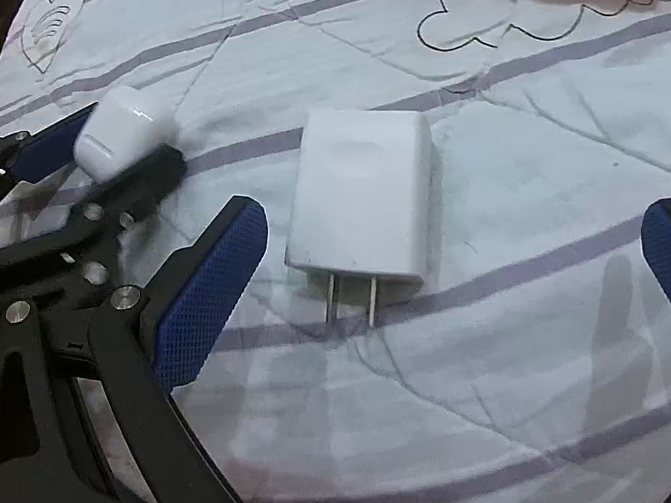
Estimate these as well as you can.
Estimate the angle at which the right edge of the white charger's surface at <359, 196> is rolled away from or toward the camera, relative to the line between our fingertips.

toward by 5 degrees

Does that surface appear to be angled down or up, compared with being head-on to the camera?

up

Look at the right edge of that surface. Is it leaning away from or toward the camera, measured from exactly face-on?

toward

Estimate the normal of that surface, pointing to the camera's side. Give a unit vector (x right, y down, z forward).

x=-0.31, y=-0.18, z=-0.93

